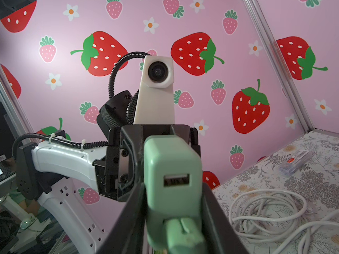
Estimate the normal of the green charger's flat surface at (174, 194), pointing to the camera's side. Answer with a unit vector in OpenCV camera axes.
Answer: [0.09, 0.18, -0.98]
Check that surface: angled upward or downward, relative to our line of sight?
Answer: down
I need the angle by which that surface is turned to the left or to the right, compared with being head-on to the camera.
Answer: right by 8°
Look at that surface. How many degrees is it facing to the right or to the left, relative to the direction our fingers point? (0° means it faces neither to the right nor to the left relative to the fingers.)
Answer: right by 6°
